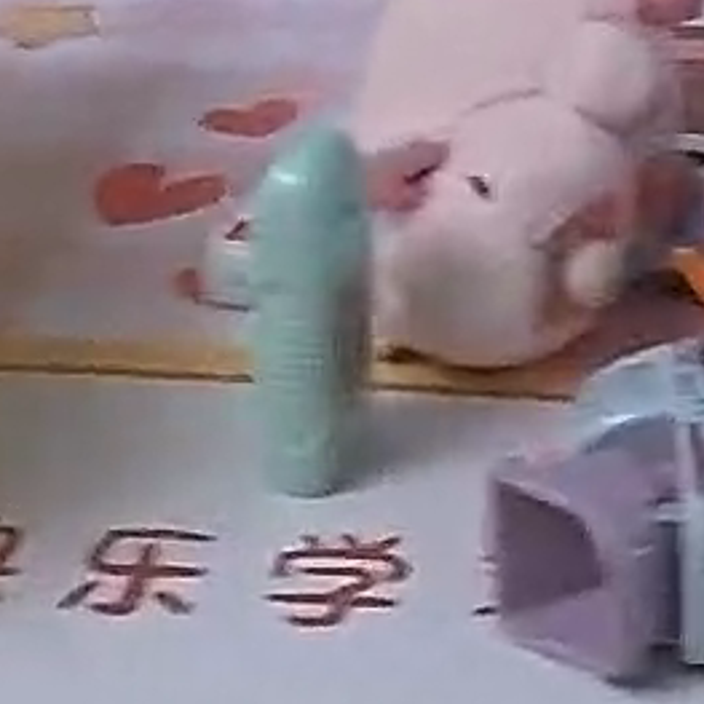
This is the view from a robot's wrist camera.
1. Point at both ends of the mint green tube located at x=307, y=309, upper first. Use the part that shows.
x=305, y=122 and x=313, y=497
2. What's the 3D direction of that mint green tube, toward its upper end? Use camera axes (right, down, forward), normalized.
[-0.02, -0.89, -0.45]
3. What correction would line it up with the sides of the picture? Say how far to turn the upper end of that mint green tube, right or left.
turn it right by 1°
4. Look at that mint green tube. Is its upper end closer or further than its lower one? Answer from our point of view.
closer
